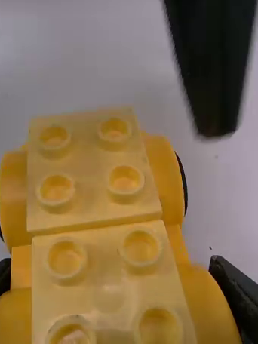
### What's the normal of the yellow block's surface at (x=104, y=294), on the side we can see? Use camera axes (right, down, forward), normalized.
(0.02, -0.56, -0.83)

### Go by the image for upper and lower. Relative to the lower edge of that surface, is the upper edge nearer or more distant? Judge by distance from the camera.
more distant

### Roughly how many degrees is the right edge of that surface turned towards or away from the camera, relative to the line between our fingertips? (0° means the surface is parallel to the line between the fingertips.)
towards the camera by 1°

